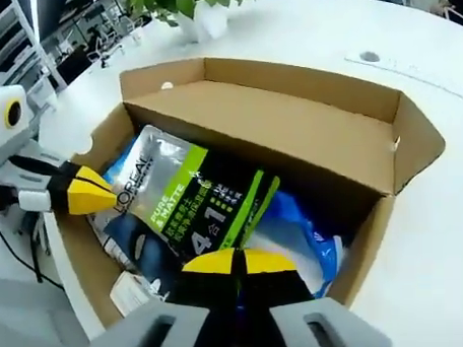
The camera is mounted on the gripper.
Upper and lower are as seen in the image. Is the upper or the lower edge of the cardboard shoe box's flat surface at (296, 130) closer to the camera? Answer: the lower edge
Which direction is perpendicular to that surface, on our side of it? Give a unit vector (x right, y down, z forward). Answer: x=0.00, y=-0.83, z=-0.56
